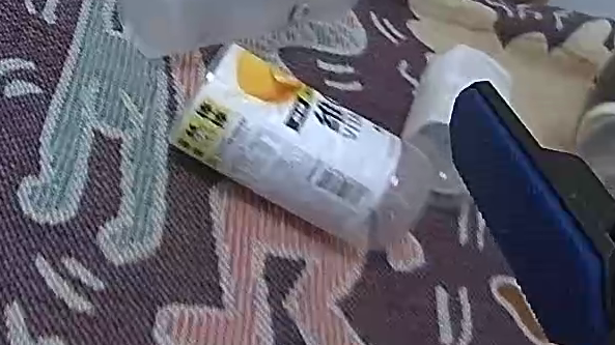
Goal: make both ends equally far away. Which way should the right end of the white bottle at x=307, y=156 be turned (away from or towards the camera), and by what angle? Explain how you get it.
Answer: Ends: right x=417, y=220; left x=198, y=88
Axis, left to right (right, down, forward): [0.83, 0.52, 0.21]
Result: turn it towards the camera by 12 deg
